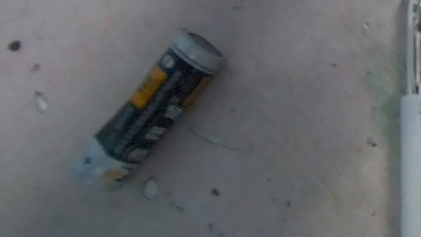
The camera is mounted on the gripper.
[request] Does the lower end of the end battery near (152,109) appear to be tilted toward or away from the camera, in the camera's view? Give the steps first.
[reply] Ends: lower (90,185); upper (208,41)
Axis, upper to lower (right, down, forward): x=-0.55, y=0.75, z=0.38
Result: away from the camera
